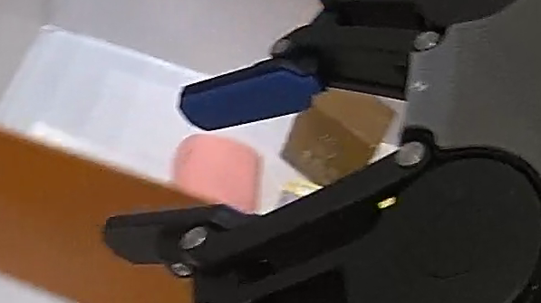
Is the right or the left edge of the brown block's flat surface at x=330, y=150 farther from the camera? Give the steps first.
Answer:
Normal (right, down, forward): [-0.41, 0.58, -0.70]
Result: left
